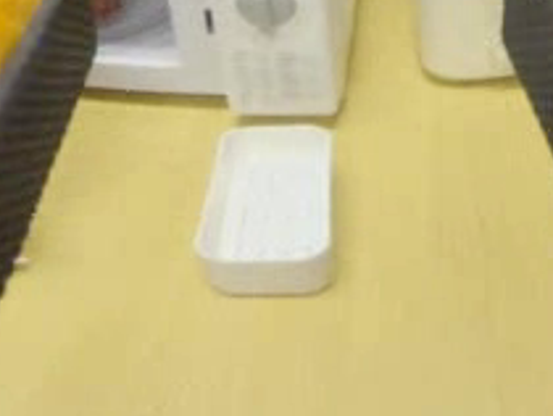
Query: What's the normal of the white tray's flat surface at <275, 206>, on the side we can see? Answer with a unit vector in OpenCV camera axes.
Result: (-0.15, -0.68, -0.71)
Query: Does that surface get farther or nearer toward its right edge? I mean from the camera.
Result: Nearer
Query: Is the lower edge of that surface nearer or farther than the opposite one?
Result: Nearer
